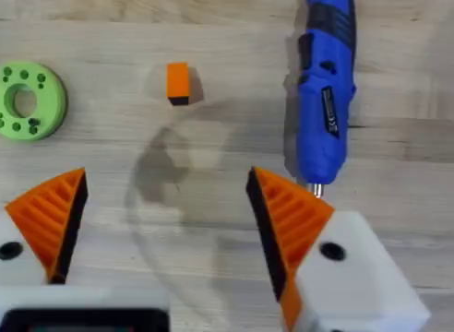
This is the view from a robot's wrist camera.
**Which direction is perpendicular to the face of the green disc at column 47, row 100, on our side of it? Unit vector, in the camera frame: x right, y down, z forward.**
(0.11, 0.10, -0.99)

